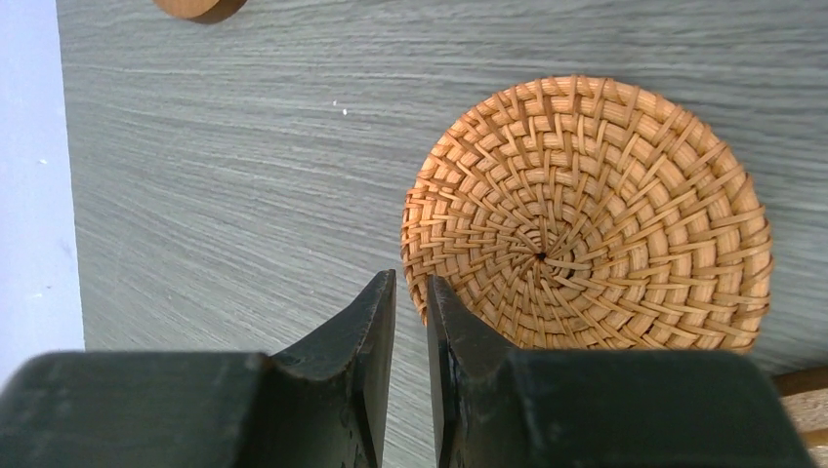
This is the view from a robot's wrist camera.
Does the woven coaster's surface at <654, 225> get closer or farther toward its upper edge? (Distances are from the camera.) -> closer
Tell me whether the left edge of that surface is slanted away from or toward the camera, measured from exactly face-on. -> away from the camera
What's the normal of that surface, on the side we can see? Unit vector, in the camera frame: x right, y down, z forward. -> x=-0.61, y=0.16, z=-0.77
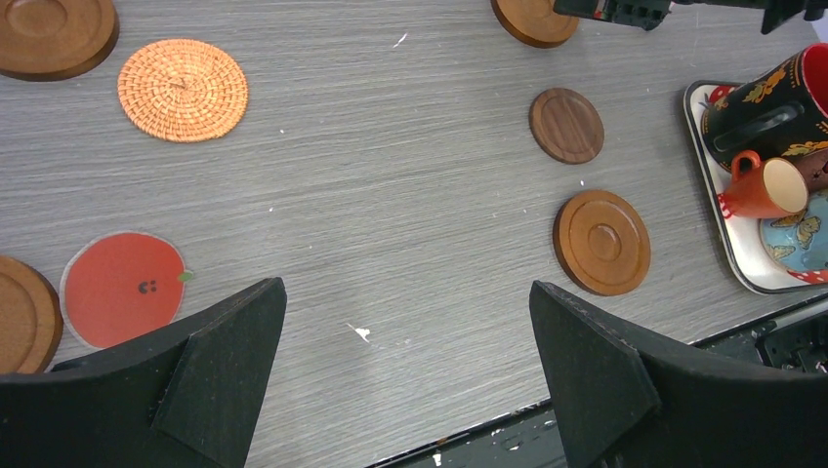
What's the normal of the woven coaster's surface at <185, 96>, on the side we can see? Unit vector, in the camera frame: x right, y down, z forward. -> x=0.26, y=-0.24, z=-0.94
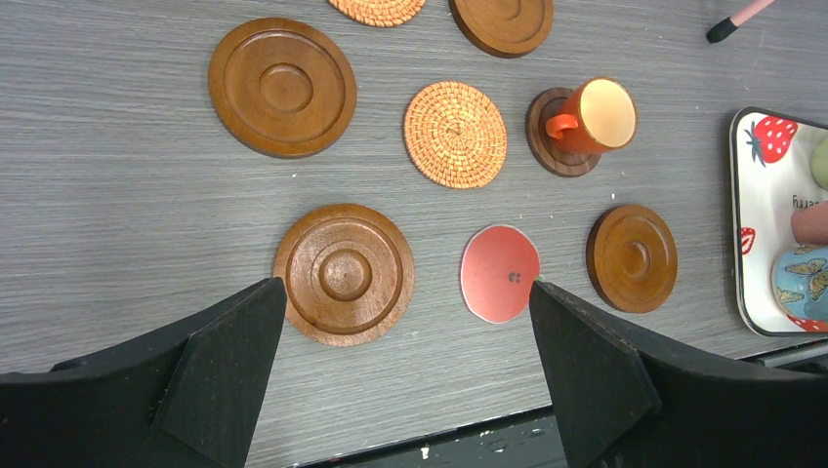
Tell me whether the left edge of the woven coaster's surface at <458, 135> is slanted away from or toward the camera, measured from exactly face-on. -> toward the camera
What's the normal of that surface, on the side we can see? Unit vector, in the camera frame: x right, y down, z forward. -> x=0.31, y=-0.10, z=-0.94
